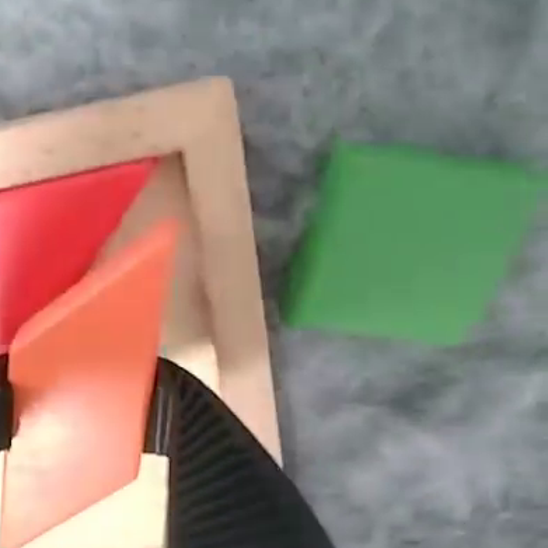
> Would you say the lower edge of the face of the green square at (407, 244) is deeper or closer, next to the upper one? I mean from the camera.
deeper
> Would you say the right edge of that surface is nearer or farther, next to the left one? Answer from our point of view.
farther
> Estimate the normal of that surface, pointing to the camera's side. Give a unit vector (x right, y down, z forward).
(0.17, 0.44, -0.88)
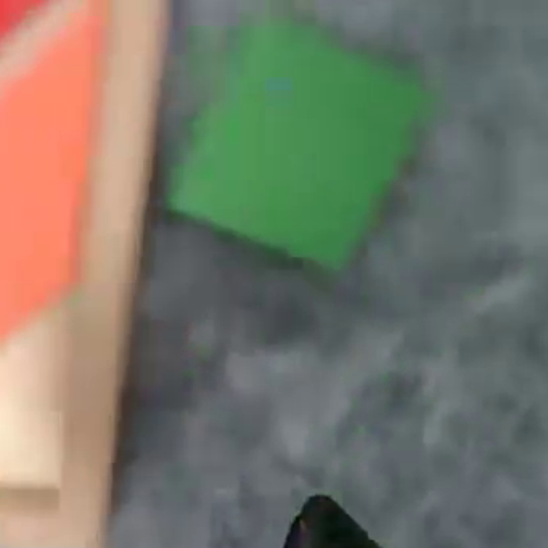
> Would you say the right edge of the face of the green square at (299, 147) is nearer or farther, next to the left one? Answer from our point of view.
farther
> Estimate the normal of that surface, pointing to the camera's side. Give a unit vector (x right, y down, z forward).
(0.29, 0.12, -0.95)
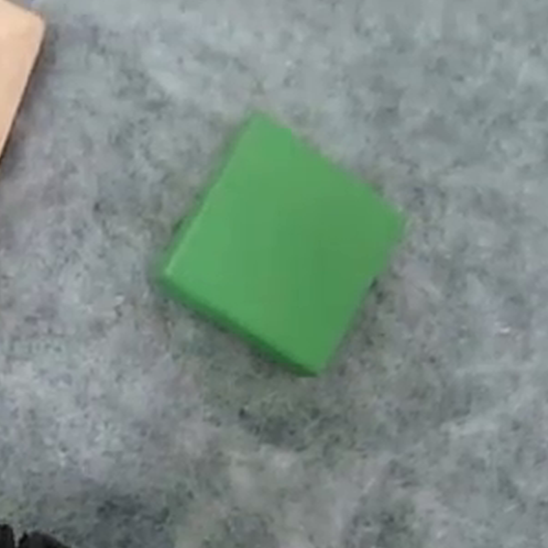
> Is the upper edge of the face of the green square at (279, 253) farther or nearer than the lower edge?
farther
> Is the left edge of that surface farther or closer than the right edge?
closer
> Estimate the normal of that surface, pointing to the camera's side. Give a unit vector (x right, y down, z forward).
(0.41, -0.21, -0.89)
